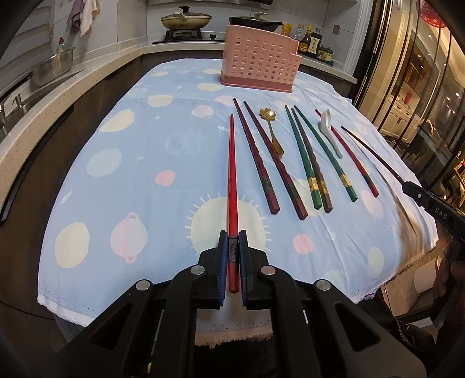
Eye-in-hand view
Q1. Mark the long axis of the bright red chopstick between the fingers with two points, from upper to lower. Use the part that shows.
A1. <231, 114> and <233, 292>

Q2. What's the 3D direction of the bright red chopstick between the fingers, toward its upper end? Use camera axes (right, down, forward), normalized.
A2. (-0.01, -0.74, 0.67)

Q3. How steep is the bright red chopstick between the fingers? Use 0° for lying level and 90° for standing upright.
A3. 4°

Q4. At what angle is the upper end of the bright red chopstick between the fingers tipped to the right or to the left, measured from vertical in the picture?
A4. to the left by 1°

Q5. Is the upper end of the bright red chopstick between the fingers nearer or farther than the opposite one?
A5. farther

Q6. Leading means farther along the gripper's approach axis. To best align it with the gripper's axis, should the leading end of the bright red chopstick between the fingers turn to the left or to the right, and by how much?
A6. 0°

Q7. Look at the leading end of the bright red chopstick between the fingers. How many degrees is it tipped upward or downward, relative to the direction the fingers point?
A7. upward by 32°

